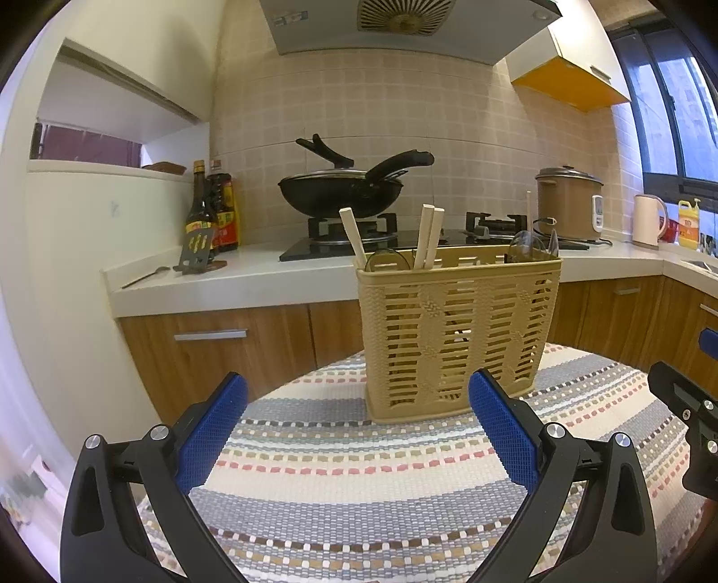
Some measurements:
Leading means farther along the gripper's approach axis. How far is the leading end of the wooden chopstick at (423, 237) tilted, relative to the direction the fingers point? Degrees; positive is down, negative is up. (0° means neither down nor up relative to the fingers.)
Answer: 65
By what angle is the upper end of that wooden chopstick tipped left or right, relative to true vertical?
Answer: Right by 9°
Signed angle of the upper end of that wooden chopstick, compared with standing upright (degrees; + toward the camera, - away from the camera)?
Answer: 18
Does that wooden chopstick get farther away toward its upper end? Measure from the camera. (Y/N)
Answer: N
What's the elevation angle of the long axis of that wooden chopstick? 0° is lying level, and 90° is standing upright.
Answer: 70°
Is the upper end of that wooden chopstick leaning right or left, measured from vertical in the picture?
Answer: Right
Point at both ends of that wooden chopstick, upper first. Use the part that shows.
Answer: (428, 204) and (418, 269)
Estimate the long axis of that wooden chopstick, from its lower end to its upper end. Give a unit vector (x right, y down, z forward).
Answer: [0.02, -0.78, -0.63]
